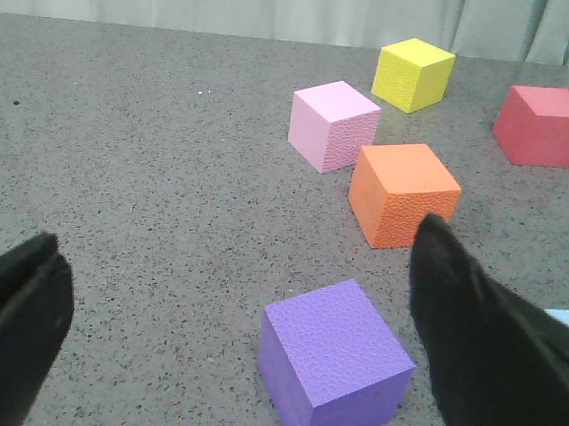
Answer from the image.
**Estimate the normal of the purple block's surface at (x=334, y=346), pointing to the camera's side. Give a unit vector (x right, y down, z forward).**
[0.09, -0.73, -0.68]

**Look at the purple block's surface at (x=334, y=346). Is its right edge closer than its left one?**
No

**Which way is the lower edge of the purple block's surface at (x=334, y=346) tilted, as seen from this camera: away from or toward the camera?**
Toward

